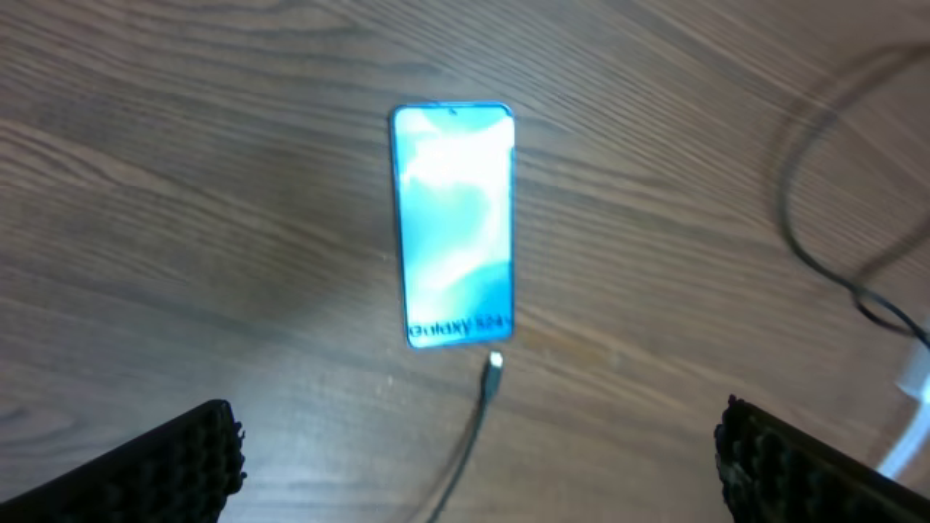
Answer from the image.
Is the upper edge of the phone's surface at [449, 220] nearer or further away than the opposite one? nearer
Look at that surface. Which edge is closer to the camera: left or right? left
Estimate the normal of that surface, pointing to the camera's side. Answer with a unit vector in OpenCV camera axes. [0.19, 0.23, -0.95]
